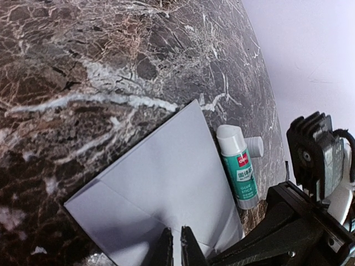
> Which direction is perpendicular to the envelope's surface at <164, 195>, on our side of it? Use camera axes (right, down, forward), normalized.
(0.78, -0.14, -0.62)
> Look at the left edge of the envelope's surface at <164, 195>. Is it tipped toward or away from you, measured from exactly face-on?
toward me
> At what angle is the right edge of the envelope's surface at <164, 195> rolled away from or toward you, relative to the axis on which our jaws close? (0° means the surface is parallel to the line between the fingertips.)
51° away from me
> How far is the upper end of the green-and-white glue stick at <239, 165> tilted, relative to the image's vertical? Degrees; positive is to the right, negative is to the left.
-15
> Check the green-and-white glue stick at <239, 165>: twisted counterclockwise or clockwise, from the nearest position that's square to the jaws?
counterclockwise
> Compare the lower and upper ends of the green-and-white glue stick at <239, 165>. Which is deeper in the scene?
the lower end
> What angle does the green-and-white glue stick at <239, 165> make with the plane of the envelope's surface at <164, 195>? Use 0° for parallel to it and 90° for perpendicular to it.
0°
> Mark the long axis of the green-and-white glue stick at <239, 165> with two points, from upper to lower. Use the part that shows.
<226, 123> and <250, 208>
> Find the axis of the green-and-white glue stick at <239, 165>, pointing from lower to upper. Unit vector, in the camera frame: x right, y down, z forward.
(-0.37, -0.88, -0.28)
